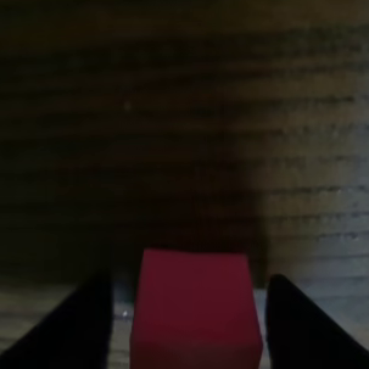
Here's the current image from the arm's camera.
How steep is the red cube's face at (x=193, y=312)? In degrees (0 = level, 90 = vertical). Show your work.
Normal (right, down, forward): x=0.07, y=-0.84, z=-0.54
Up: x=0.00, y=0.50, z=-0.87
Result: 87°
